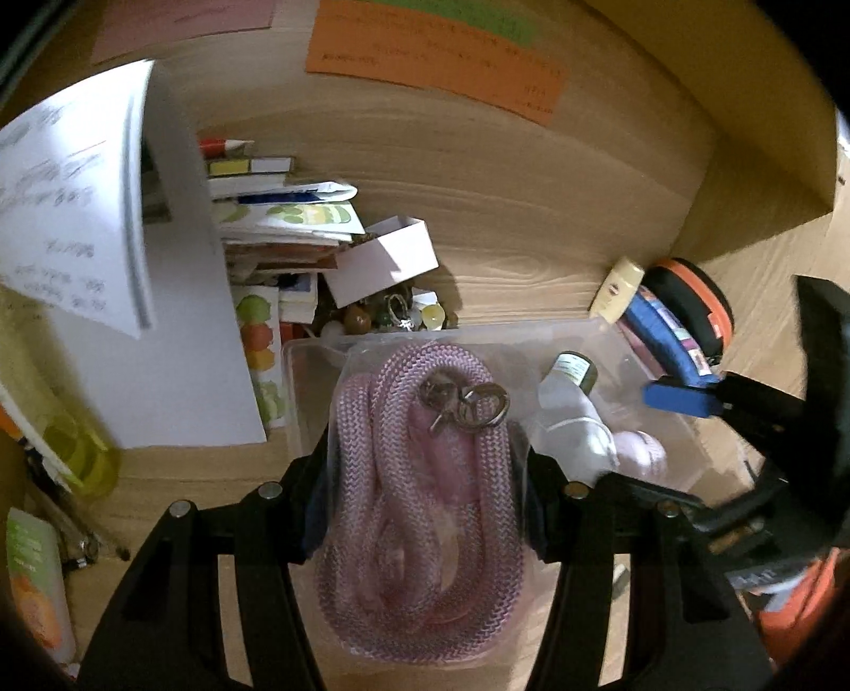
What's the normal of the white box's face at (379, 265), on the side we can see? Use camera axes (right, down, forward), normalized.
(0.30, 0.46, -0.84)
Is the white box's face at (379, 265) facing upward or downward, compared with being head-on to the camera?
Down
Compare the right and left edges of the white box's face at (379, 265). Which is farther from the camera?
Right
